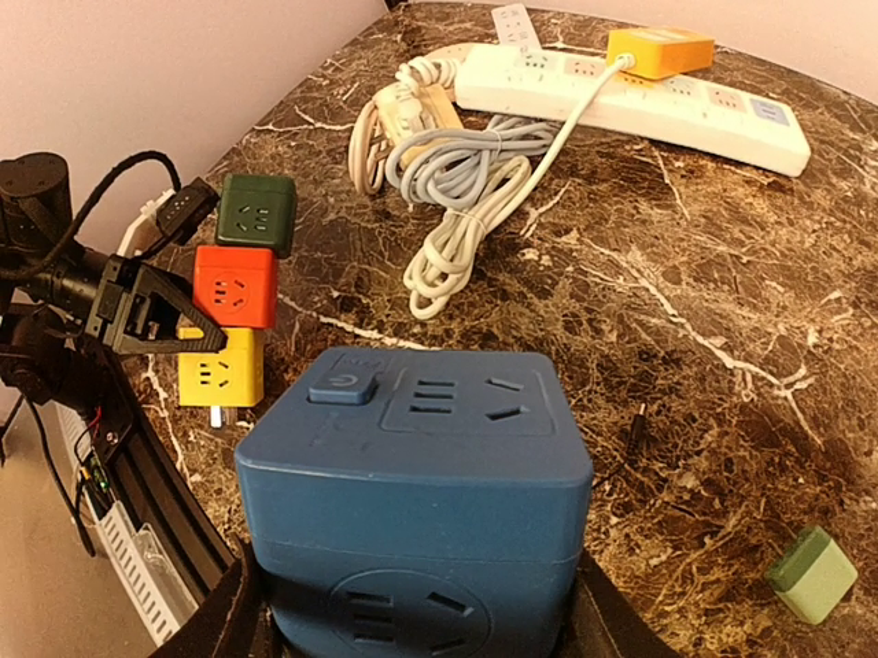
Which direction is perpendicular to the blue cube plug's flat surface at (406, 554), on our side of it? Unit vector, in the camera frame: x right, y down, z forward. x=-0.05, y=0.23, z=-0.97
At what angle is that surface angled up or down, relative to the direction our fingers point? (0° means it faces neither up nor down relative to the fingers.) Up by 12 deg
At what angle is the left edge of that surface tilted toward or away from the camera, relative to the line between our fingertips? Away from the camera by 4 deg
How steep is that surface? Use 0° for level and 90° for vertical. 43 deg
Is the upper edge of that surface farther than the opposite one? No
